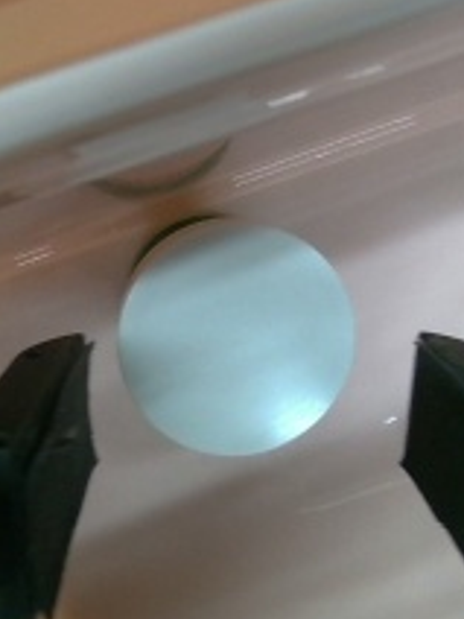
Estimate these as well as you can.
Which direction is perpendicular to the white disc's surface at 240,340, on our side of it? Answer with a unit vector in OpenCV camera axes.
[0.13, 0.12, -0.98]
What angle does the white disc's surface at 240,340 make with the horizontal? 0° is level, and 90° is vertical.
2°
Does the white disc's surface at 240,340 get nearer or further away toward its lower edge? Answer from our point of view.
further away
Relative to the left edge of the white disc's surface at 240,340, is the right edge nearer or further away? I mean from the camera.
further away
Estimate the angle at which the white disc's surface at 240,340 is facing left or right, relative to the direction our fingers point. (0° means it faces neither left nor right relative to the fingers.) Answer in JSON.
{"direction": "right", "degrees": 4}
